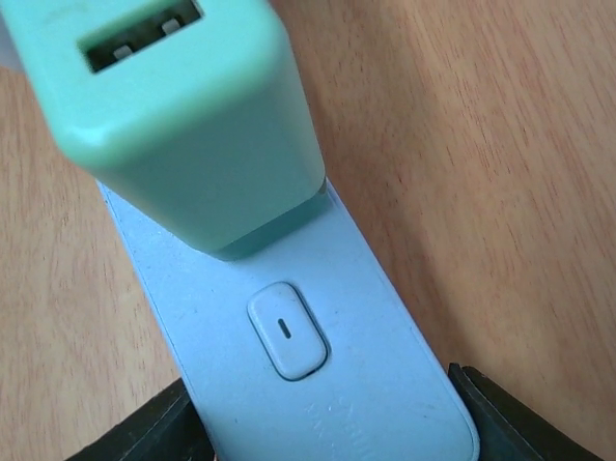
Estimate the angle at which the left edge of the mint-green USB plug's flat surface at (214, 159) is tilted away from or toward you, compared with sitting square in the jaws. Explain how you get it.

Normal (right, down, forward): [0.45, 0.82, -0.36]
Line between the fingertips: [1.00, 0.00, -0.06]
Result: Toward by 28 degrees

